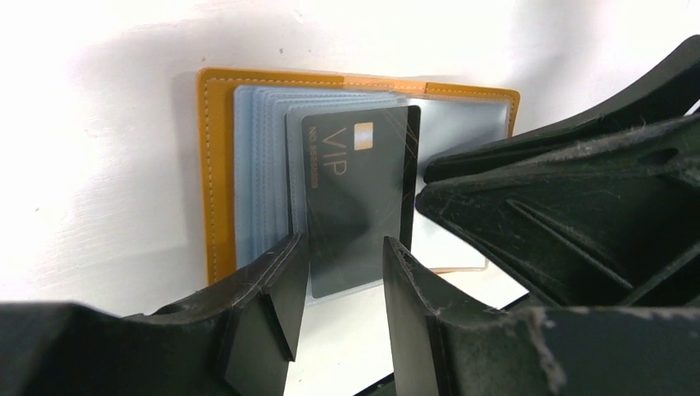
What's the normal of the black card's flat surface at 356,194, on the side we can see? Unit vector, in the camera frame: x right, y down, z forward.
[0.49, 0.34, -0.80]

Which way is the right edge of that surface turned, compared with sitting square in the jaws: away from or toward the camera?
away

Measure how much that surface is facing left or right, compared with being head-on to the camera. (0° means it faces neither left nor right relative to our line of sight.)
right by 32°

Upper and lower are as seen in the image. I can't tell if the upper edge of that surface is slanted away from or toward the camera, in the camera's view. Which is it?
toward

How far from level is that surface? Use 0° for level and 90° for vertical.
0°

